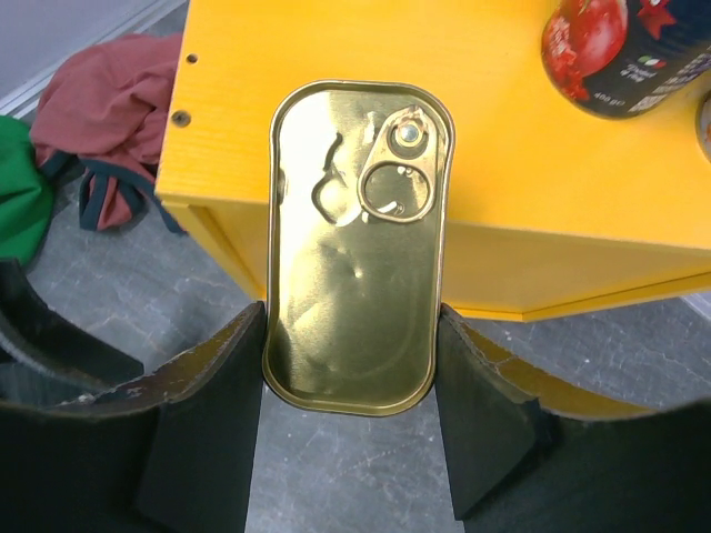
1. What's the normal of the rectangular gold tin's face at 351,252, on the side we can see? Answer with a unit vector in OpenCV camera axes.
x=-0.03, y=0.06, z=-1.00
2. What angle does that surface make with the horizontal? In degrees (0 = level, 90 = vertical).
17 degrees
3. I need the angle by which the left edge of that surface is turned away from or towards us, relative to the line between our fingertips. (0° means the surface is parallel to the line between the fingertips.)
2 degrees away from us
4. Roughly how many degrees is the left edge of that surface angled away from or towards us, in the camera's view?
2 degrees away from us
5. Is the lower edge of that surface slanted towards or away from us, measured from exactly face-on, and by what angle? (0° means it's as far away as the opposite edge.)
1 degree away from us
